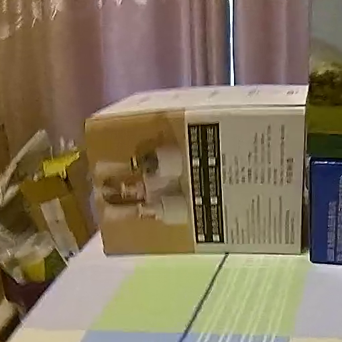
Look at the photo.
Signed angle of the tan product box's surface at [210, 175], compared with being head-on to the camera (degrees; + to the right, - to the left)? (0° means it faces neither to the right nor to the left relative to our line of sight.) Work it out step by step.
Normal (right, down, forward): x=-0.25, y=0.28, z=-0.92
Result: -11
